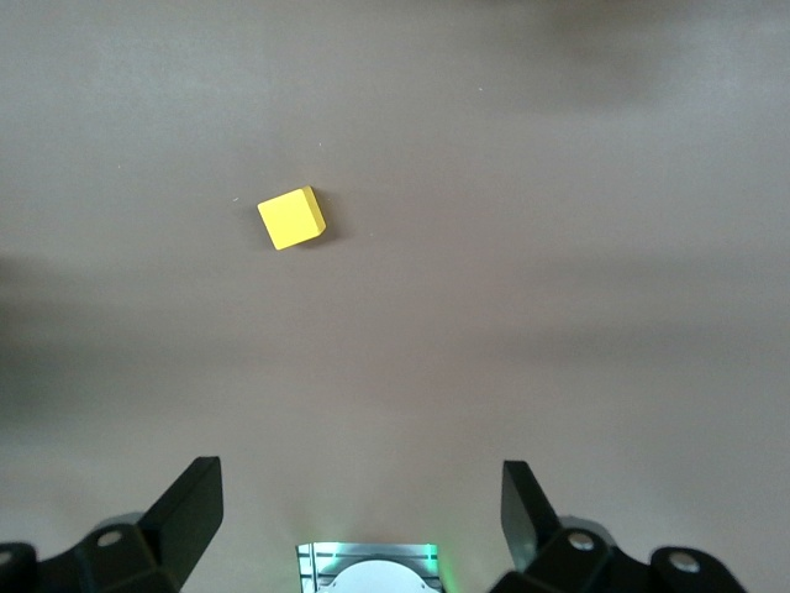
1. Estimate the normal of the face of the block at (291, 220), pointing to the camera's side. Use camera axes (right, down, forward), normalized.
[0.02, 0.26, -0.97]
